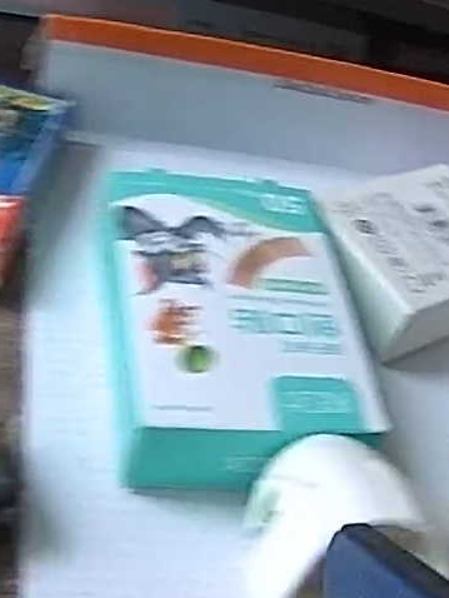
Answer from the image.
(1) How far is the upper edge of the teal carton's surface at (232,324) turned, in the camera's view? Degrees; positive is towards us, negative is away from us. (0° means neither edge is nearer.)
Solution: -42
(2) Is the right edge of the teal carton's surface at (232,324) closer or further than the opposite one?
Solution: further
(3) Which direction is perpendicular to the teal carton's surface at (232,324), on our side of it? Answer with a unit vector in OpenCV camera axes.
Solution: (0.26, -0.67, -0.70)
